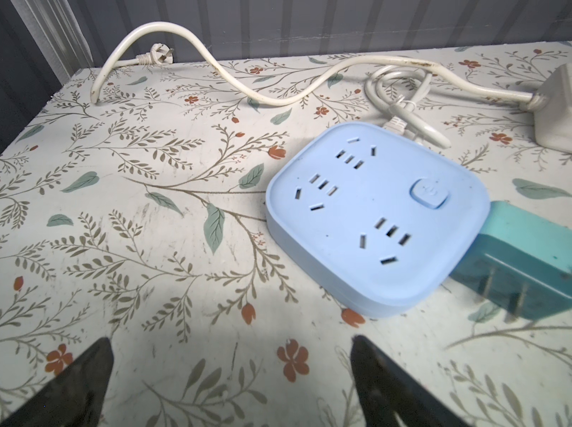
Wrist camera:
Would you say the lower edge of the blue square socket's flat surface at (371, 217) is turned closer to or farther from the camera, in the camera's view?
Closer to the camera.

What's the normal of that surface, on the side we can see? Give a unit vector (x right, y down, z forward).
[0.07, -0.55, -0.83]

